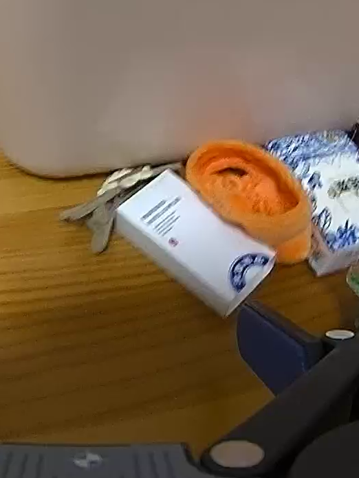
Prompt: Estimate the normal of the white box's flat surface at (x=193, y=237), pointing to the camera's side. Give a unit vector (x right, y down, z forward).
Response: x=0.01, y=-0.54, z=-0.84

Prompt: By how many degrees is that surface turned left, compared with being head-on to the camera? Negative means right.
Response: -2

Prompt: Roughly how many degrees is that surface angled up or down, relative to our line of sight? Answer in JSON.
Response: {"direction": "up", "degrees": 33}

